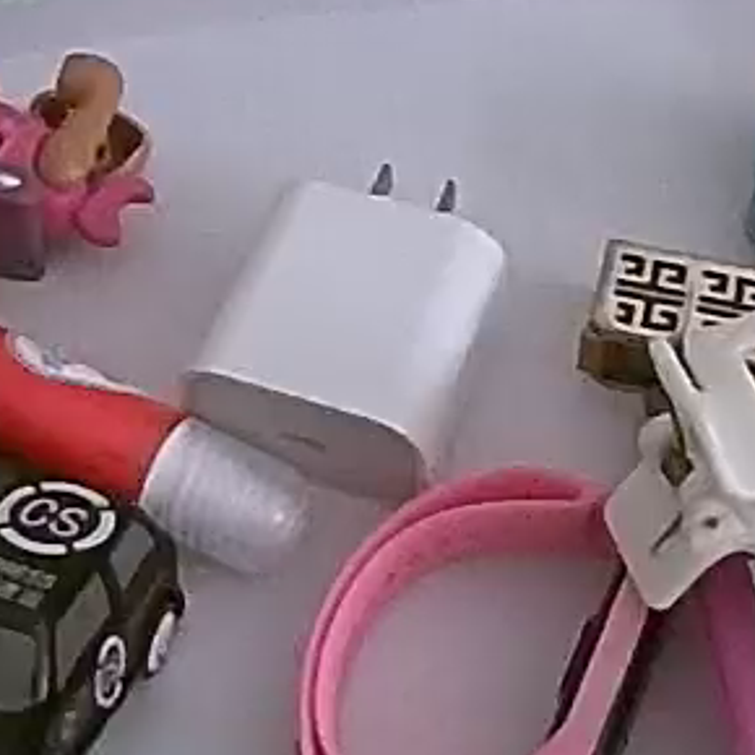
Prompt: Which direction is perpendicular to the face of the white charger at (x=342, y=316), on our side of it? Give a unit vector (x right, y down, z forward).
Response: [-0.01, -0.52, -0.85]

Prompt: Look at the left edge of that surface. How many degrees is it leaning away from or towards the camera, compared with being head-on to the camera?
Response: Away by 2 degrees

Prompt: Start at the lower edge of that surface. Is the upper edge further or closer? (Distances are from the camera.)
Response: Further

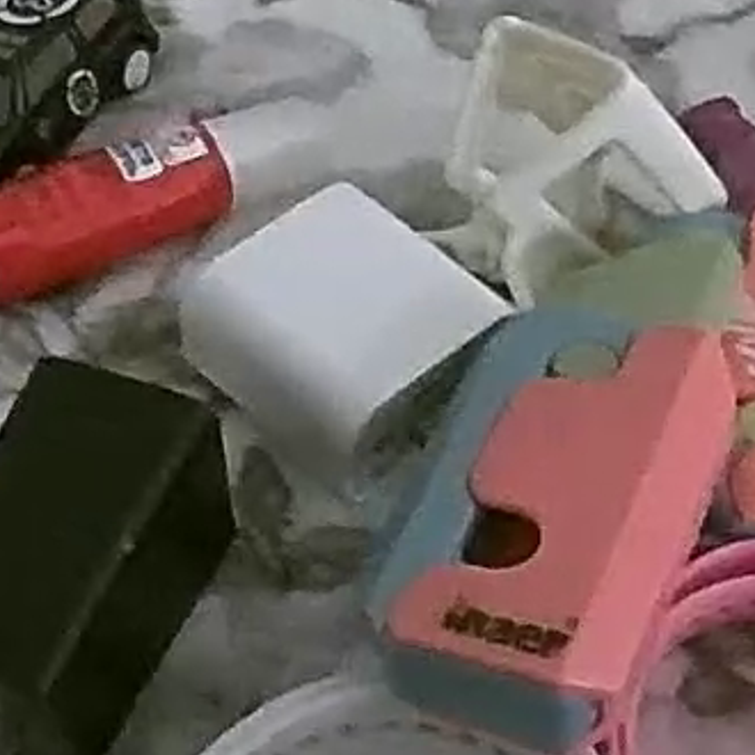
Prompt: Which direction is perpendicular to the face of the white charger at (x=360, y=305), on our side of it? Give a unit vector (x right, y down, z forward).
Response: [0.03, -0.60, -0.80]

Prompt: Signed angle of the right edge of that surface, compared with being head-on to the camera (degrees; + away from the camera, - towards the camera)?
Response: 1

